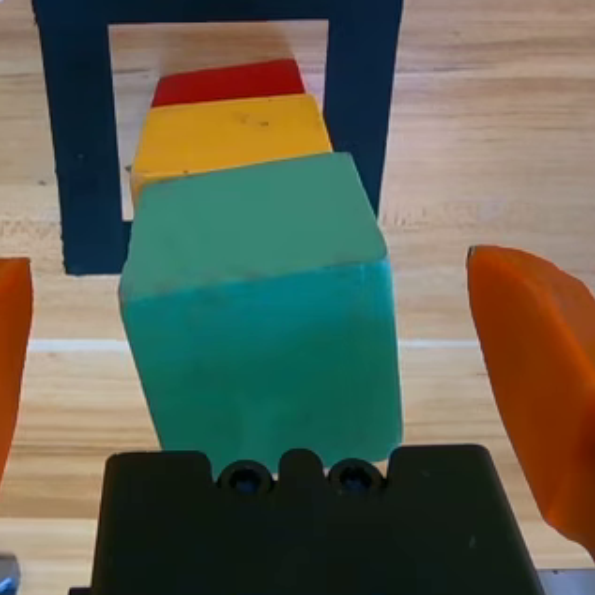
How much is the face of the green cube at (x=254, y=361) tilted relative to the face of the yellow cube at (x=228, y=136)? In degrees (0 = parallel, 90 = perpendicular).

84°

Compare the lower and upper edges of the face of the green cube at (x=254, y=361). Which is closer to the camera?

The upper edge

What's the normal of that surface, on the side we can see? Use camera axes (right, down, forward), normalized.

(0.15, 0.48, -0.86)

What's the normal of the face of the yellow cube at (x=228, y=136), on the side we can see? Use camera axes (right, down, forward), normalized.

(-0.04, -0.81, -0.58)

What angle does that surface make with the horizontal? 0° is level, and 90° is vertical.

88°

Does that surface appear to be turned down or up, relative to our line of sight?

Up

